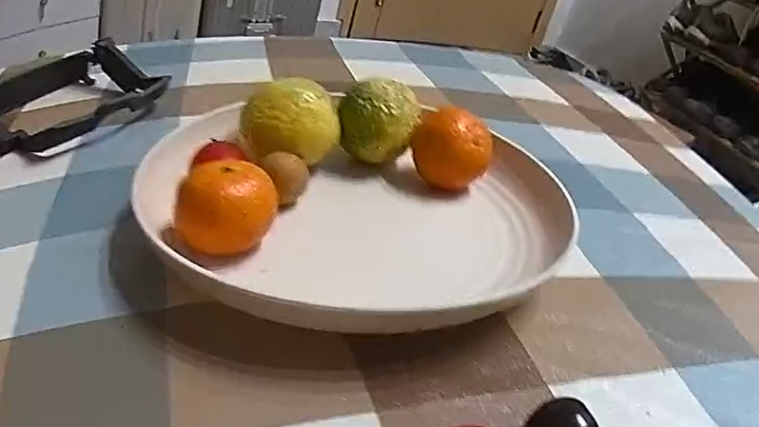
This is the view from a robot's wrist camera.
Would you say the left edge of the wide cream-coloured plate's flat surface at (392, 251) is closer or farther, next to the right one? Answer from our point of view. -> closer
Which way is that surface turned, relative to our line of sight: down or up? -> up
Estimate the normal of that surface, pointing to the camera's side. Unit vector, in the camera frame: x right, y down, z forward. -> [0.15, -0.85, -0.51]
